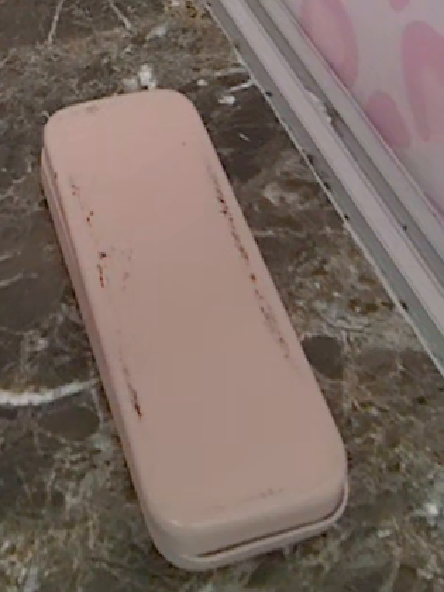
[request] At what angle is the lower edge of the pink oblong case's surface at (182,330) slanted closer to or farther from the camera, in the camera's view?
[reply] 28 degrees closer
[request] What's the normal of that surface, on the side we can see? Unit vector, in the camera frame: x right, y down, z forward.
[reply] x=0.11, y=-0.49, z=-0.86
